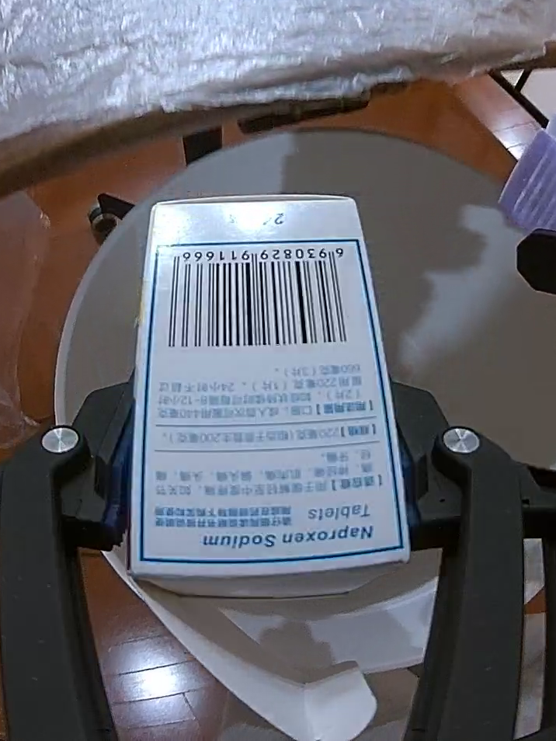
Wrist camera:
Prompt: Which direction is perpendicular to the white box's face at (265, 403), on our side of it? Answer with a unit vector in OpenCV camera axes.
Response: [0.06, -0.35, -0.93]

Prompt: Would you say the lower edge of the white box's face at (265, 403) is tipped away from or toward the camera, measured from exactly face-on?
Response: toward

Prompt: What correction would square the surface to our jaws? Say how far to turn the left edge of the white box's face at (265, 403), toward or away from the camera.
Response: turn it away from the camera by 1 deg

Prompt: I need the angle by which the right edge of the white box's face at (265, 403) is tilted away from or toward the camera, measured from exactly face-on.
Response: away by 2 deg

